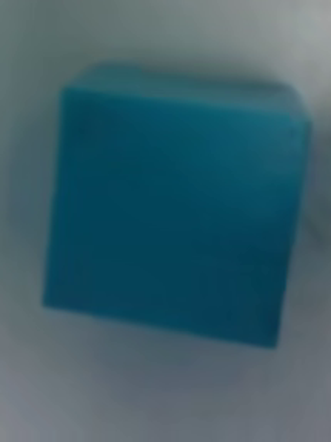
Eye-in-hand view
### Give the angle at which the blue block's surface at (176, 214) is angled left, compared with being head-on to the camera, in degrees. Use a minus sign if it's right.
6

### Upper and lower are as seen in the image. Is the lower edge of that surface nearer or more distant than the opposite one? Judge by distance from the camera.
More distant.

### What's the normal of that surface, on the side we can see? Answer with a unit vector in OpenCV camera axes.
(-0.11, 0.25, -0.96)

